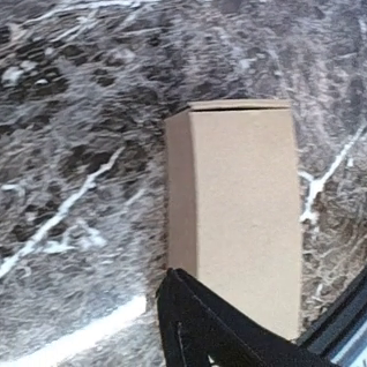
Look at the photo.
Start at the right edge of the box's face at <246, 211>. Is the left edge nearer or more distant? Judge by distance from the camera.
Nearer.
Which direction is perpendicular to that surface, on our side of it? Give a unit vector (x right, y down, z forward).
[0.43, -0.04, -0.90]
